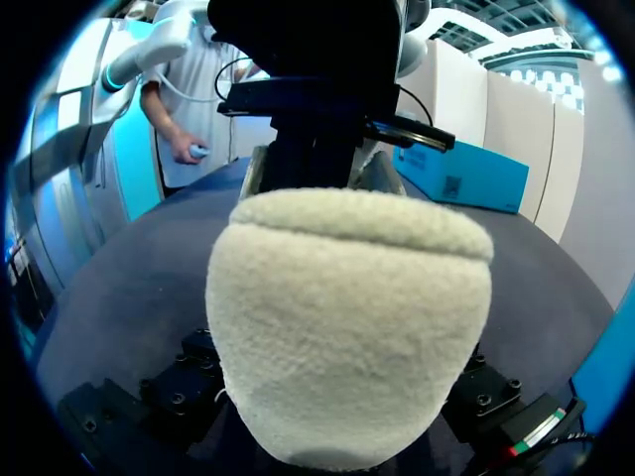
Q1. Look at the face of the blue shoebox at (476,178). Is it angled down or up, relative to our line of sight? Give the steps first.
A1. Normal (right, down, forward): (-0.06, 0.52, -0.85)
Result: Down.

